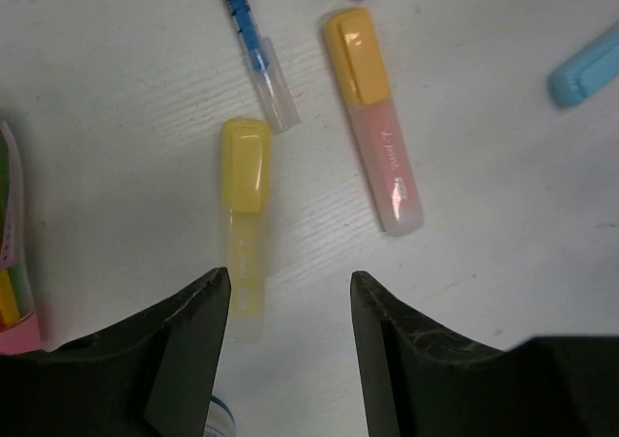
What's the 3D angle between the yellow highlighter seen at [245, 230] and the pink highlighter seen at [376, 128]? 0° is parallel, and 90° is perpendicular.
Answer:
23°.
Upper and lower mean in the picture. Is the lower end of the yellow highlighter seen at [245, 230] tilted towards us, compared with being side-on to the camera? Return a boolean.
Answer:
False
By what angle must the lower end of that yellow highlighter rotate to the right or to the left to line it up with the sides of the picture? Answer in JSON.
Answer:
{"turn": "left", "degrees": 1}
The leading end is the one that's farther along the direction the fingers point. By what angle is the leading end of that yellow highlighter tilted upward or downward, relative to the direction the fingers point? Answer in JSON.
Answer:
{"direction": "up", "degrees": 62}
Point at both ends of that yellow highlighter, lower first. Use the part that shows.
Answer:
[247, 342] and [244, 118]
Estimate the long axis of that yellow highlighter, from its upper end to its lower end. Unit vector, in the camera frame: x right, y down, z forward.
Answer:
[-0.05, 0.94, 0.34]
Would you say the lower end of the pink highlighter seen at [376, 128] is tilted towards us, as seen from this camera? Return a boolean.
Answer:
False
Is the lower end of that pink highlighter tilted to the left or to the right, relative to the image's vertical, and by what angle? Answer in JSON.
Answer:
{"direction": "right", "degrees": 16}
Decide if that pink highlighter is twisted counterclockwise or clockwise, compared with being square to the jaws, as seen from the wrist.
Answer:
CCW.
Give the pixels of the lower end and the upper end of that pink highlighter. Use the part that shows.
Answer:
[406, 234] and [342, 10]
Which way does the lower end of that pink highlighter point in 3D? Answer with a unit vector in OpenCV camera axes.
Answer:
[0.34, 0.89, 0.31]
